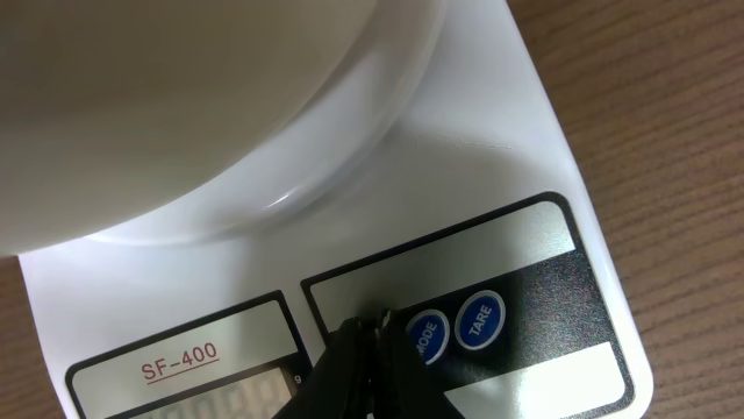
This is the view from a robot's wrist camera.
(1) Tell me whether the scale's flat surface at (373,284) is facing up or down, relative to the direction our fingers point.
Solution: Up.
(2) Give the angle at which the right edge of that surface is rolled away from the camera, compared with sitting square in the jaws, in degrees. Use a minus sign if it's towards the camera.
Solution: -6
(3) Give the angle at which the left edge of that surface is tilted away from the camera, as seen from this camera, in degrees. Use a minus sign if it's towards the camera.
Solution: 6
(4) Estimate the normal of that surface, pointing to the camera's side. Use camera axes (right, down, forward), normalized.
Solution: [-0.11, 0.03, -0.99]
